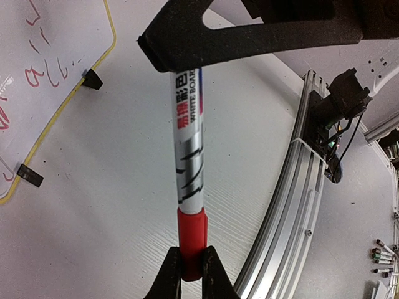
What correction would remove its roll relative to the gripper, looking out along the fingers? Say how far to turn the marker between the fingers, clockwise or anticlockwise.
Turn it clockwise by 1°
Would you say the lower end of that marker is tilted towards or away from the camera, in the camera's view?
Away from the camera
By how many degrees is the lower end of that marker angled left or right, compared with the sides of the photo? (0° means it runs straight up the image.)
Right by 2°
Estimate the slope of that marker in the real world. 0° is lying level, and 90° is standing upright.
43°
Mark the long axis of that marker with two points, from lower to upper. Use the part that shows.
(193,280) and (186,69)
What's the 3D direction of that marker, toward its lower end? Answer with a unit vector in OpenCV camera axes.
(0.01, 0.94, 0.35)
